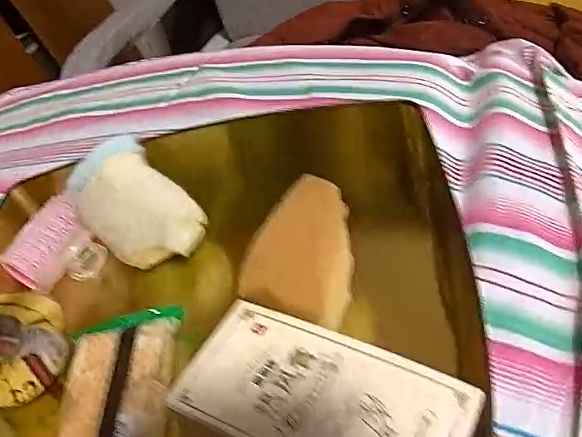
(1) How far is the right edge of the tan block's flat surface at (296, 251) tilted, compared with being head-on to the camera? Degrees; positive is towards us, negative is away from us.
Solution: 1
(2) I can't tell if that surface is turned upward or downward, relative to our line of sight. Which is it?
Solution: upward
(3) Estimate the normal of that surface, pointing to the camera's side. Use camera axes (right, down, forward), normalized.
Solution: [-0.02, -0.74, -0.67]
